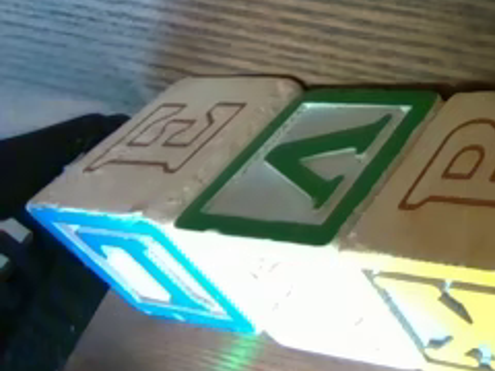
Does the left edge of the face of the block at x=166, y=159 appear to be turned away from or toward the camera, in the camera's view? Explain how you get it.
Normal (right, down, forward): (-0.50, -0.67, -0.55)
Result: Away from the camera.
